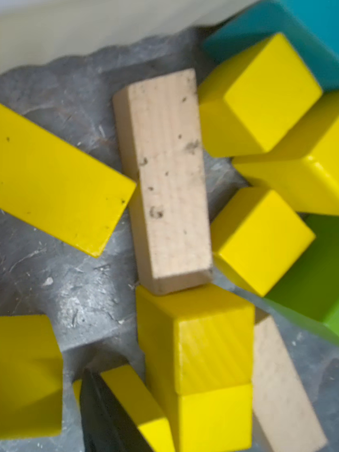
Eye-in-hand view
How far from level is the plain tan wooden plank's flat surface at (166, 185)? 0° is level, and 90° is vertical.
3°
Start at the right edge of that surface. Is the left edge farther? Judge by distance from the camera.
No
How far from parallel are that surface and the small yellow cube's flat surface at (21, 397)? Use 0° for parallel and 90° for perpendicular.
9°
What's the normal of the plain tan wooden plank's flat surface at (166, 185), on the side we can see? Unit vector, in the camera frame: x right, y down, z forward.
x=0.50, y=0.16, z=-0.85
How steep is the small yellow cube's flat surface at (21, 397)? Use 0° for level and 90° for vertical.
8°
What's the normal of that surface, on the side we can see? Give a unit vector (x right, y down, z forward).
x=0.58, y=0.02, z=-0.82
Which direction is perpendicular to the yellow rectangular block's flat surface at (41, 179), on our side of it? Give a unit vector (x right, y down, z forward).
x=0.53, y=0.13, z=-0.84
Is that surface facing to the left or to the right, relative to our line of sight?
To the right
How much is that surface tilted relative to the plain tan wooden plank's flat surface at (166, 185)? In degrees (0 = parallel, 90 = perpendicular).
3°
